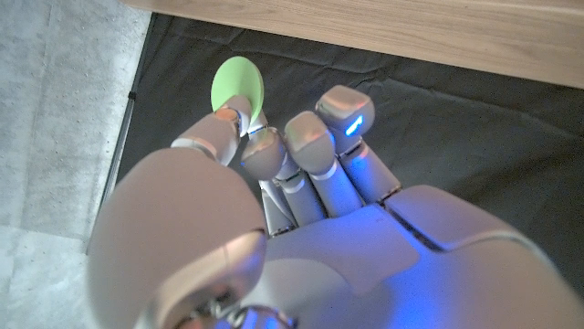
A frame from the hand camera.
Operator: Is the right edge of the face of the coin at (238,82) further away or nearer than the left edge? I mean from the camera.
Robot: nearer
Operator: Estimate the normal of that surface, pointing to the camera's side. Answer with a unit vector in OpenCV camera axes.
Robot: (-0.34, 0.01, -0.94)
